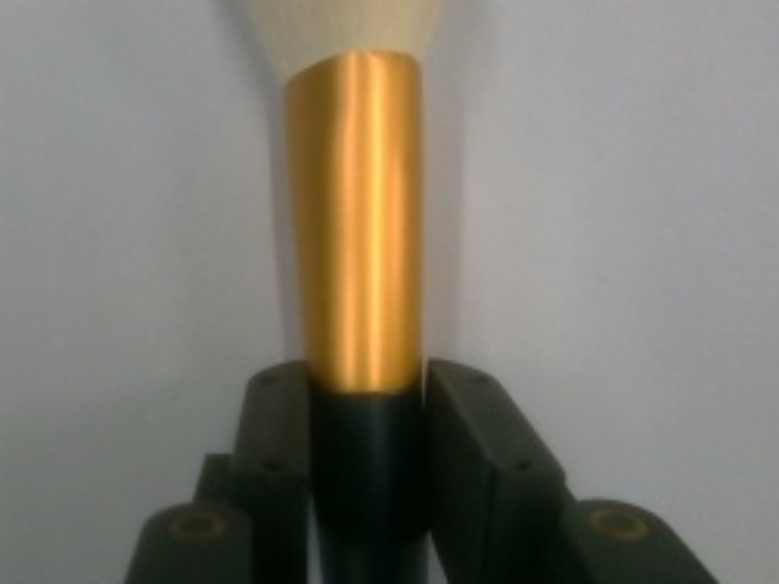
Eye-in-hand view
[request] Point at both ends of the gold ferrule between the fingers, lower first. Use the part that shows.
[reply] 363,392 and 351,53
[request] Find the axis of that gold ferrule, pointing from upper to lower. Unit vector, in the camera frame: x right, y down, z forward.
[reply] [0.04, 1.00, 0.00]
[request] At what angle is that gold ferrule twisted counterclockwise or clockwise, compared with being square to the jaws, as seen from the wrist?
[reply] 3 degrees CCW.
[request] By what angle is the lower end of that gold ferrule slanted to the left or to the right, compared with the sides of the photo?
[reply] 2 degrees right.
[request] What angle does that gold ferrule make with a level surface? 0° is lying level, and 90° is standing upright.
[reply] 5 degrees.
